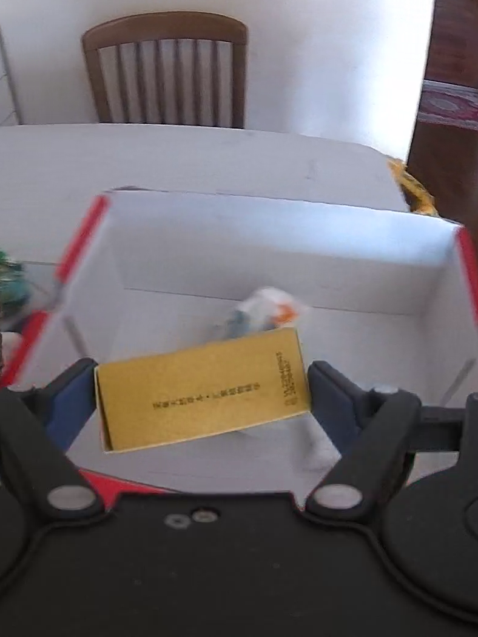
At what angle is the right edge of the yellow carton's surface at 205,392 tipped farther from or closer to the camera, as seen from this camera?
2° farther

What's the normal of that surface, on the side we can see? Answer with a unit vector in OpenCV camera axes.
x=0.11, y=-0.24, z=-0.97

